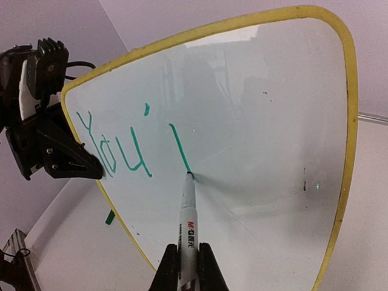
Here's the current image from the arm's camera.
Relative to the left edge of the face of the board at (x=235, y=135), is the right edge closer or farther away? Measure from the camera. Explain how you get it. Normal (right, down, forward): x=-0.39, y=0.47, z=-0.80
Result: Closer
